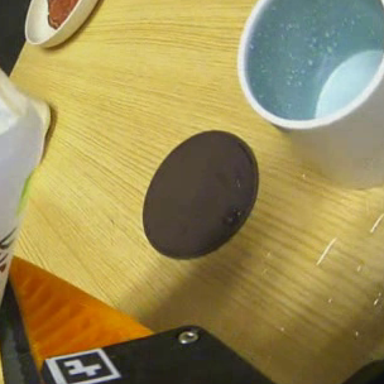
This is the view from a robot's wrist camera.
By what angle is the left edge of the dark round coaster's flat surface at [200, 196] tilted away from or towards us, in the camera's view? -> 33° away.
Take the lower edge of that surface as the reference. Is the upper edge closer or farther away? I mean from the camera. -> Farther away.
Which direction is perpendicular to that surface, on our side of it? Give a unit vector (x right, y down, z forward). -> (-0.54, -0.27, -0.80)
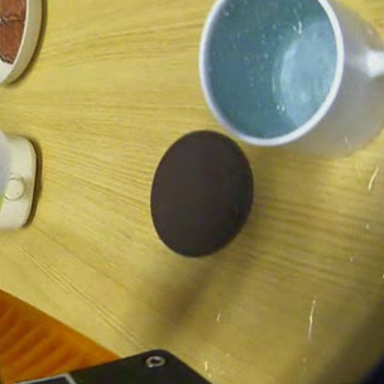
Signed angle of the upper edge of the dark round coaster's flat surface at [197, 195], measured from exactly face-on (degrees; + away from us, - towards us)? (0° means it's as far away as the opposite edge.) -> 2
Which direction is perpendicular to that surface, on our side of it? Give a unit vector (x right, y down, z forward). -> (-0.59, -0.04, -0.80)
